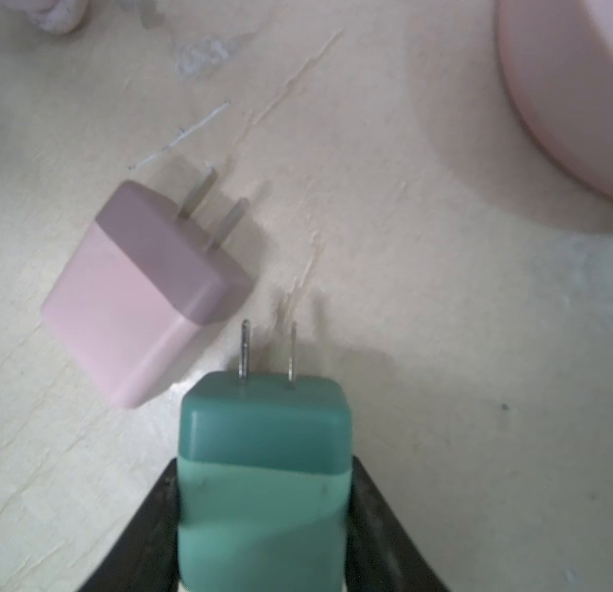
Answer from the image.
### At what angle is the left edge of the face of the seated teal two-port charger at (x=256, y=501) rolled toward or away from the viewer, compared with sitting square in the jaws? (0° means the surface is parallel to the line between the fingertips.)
6° away

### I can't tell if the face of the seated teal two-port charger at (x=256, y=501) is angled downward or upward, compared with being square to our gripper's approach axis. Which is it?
up

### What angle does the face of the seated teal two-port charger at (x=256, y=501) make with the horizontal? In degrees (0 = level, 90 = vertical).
8°

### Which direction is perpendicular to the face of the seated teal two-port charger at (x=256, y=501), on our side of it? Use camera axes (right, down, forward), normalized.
x=0.04, y=0.00, z=-1.00

